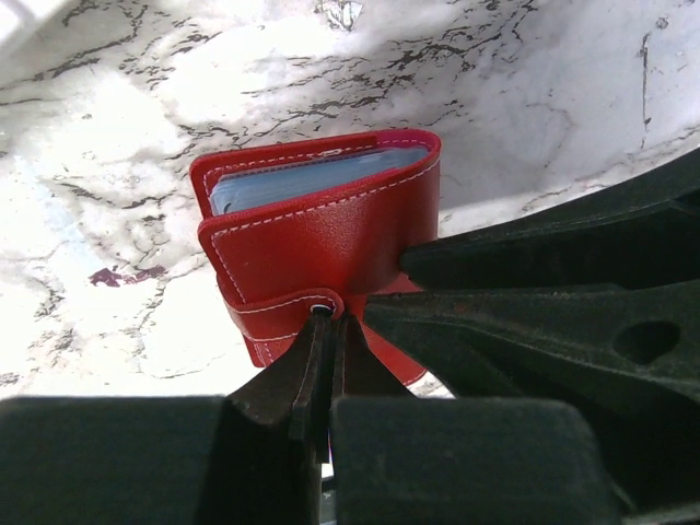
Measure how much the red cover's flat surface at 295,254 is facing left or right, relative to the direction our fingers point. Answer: Right by 14°
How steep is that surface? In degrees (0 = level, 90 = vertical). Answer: 7°
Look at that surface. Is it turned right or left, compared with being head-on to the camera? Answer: Right
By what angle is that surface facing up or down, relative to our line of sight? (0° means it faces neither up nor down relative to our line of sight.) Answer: Down by 35°
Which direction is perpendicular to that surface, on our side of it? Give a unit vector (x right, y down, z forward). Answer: x=0.23, y=0.58, z=-0.78
